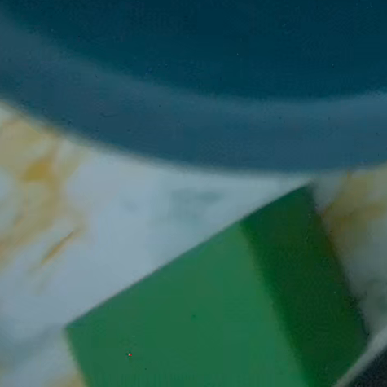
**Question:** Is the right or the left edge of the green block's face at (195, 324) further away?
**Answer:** left

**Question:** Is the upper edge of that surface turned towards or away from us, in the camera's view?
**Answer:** towards

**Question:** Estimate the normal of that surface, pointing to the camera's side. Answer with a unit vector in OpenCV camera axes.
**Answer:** (-0.63, 0.26, -0.73)

